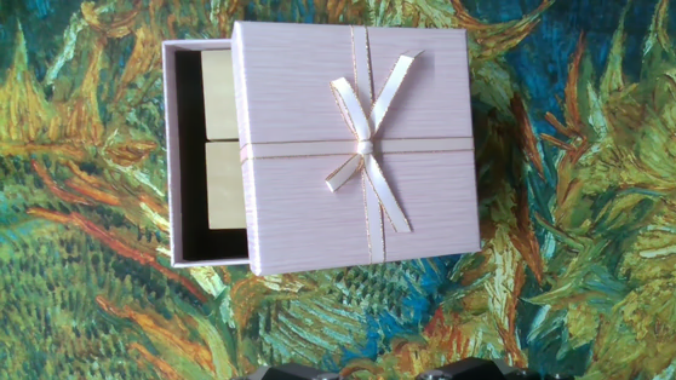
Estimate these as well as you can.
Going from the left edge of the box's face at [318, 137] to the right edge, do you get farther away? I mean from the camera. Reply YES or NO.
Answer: YES
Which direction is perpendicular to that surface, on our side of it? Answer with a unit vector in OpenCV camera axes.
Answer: [0.23, -0.06, -0.97]
